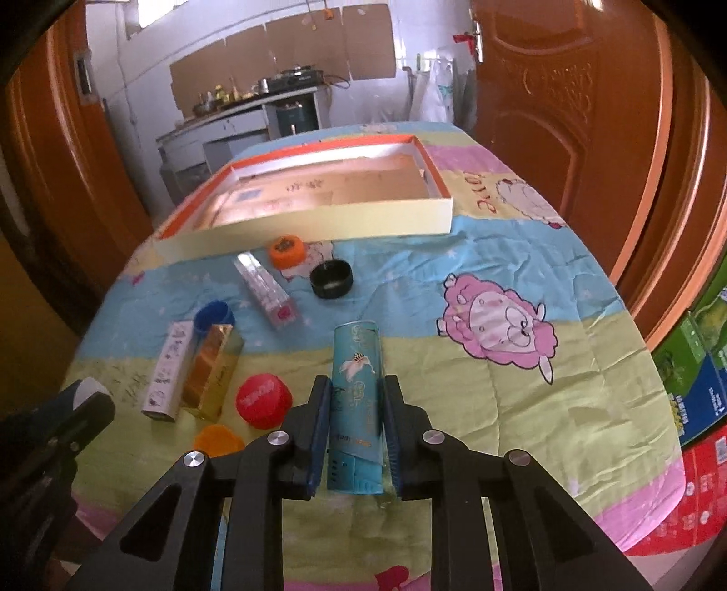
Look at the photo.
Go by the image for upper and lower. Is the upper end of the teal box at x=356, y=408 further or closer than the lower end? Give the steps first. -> Ends: upper x=357, y=320; lower x=355, y=494
Axis, lower to upper (right, down, forward): x=0.00, y=-0.72, z=0.69
Result: Further
